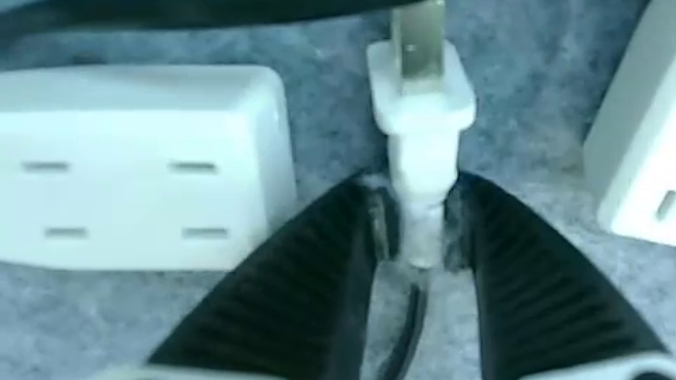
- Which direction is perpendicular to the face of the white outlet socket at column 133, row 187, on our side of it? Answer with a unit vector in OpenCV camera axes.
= x=-0.14, y=0.59, z=-0.79
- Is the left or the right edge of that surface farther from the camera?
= the left edge
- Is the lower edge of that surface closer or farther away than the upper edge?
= farther away
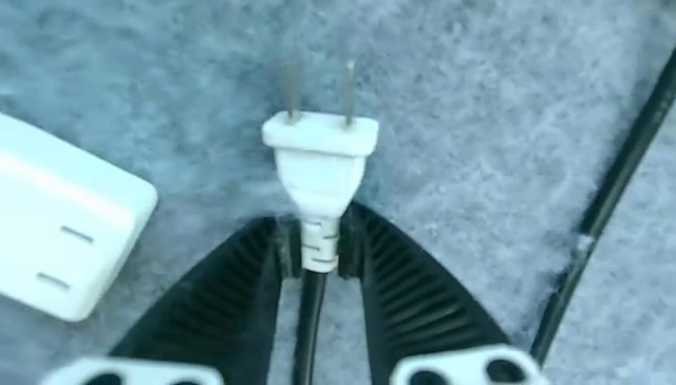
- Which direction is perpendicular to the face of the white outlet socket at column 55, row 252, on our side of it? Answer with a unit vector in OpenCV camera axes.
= x=0.10, y=0.33, z=-0.94
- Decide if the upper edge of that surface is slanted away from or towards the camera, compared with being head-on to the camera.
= towards the camera
